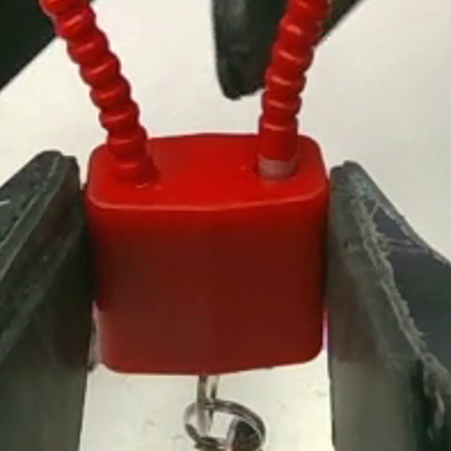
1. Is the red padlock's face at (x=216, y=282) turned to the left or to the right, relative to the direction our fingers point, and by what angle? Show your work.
Normal (right, down, forward): [0.03, 0.46, -0.89]
Fingers: [0.02, -0.86, 0.50]
Result: 3° right
